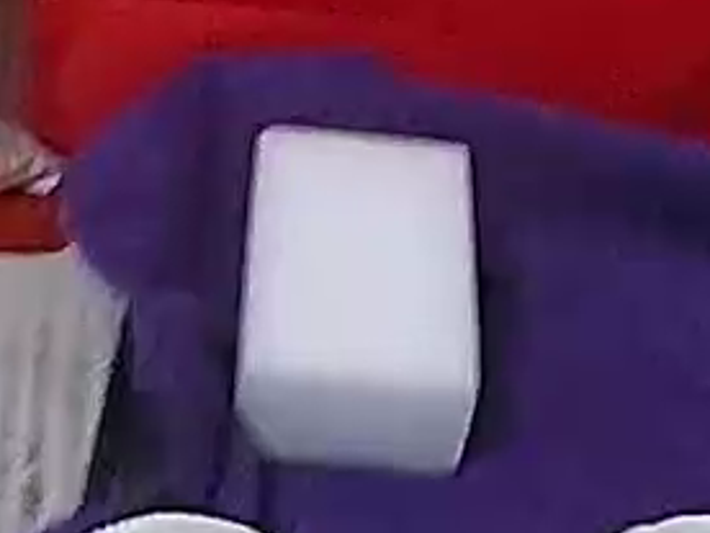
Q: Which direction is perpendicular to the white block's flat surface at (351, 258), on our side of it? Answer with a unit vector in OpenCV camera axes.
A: [0.12, -0.70, -0.71]
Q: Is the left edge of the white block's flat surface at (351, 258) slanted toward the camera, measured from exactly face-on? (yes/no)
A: yes
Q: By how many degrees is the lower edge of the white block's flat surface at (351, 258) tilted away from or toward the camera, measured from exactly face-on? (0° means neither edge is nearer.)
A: 45 degrees toward
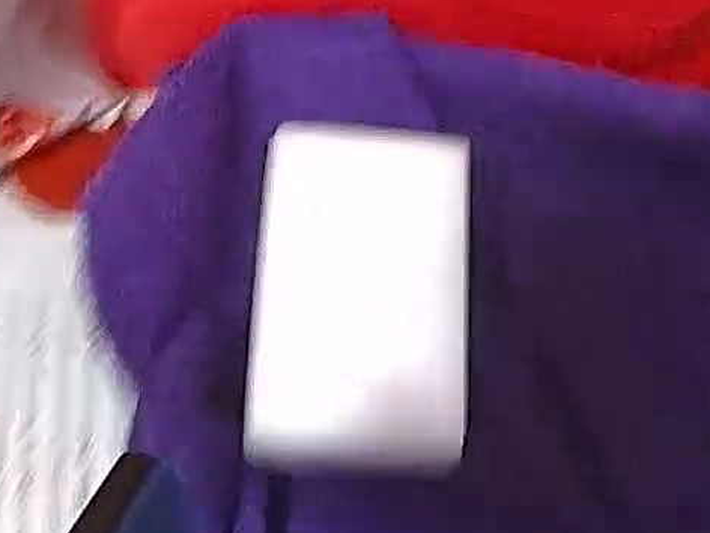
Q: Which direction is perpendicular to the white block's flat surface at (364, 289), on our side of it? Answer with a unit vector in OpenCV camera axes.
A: [0.06, -0.36, -0.93]
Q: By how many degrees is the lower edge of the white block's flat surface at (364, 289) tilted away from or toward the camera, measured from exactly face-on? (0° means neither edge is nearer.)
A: 20 degrees toward
